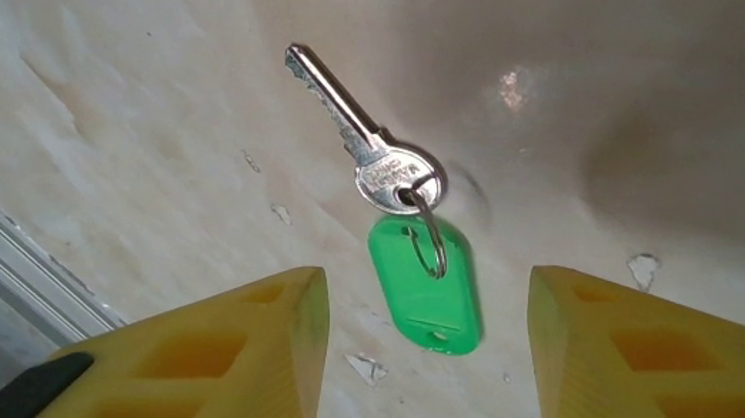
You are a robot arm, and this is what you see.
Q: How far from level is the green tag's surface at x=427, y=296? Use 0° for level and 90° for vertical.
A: 1°
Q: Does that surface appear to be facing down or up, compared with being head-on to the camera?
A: down
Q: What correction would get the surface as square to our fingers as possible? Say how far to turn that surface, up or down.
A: turn it up by 10°
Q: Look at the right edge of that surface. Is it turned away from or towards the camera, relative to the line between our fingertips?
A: towards the camera
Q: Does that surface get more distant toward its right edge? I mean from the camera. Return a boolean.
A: false
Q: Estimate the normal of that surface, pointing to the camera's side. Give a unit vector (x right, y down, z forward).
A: x=-0.38, y=0.70, z=-0.60
